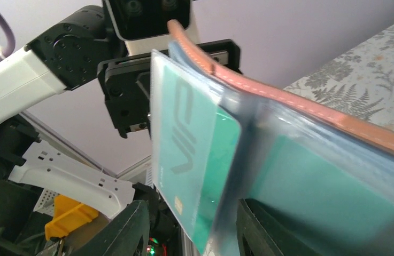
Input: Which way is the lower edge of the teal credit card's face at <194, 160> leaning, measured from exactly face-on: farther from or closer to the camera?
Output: Farther from the camera.
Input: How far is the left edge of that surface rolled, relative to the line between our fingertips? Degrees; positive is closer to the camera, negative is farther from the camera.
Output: -51
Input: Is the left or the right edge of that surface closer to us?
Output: The right edge.
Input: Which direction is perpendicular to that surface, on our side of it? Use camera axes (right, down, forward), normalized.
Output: [-0.78, 0.25, -0.57]
